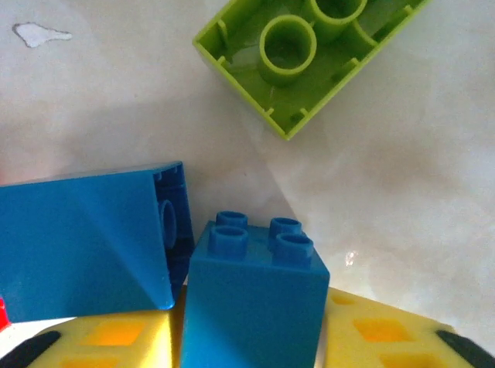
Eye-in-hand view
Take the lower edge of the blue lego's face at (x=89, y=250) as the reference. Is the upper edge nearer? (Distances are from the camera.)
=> Yes.
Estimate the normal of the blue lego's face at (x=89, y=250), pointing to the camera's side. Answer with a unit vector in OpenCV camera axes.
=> [0.02, 0.14, -0.99]
